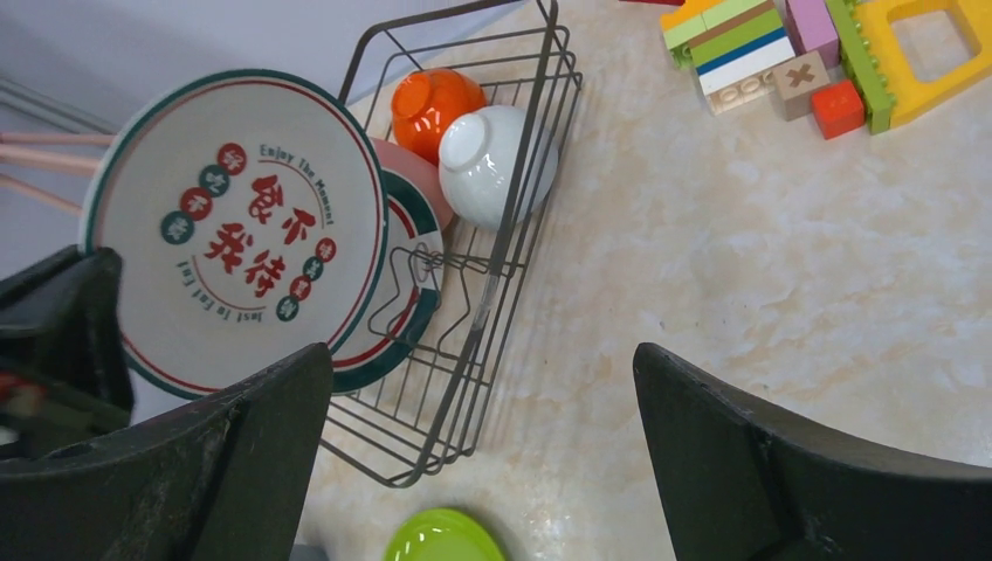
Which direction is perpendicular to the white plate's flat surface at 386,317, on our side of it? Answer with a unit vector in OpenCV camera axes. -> [0.82, 0.16, -0.55]
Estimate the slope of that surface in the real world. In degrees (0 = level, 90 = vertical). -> 86°.
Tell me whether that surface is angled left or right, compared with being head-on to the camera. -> Right.
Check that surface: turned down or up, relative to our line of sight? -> Down.
